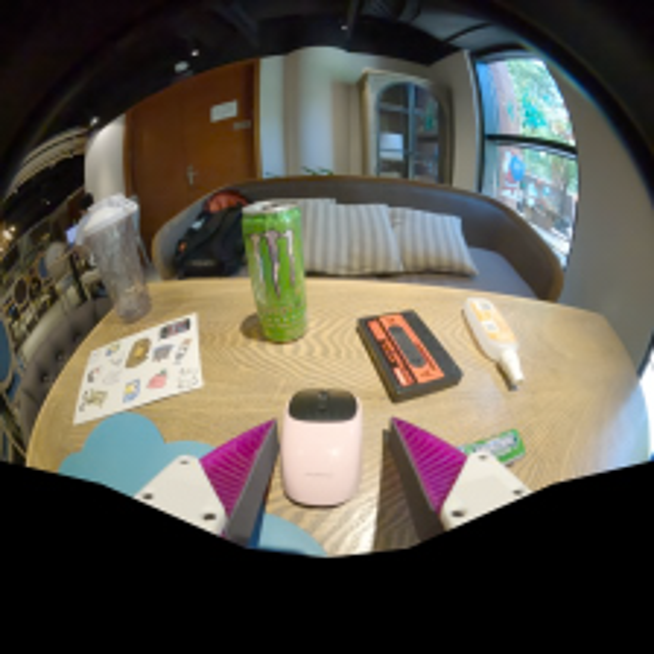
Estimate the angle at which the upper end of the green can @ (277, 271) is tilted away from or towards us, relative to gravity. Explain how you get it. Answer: Ends: upper (270, 201); lower (286, 341)
Axis, lower to upper (right, down, forward): (-0.02, -0.81, -0.59)
Up: (-0.01, -0.80, -0.60)
Result: 1° away
